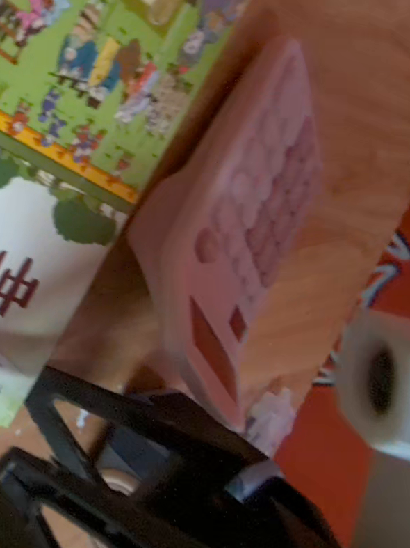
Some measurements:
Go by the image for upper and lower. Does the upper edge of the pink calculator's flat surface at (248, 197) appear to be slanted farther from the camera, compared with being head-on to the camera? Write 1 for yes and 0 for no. 0
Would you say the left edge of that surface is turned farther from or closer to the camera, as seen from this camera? closer
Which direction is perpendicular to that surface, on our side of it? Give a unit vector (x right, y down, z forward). (0.89, 0.33, -0.30)
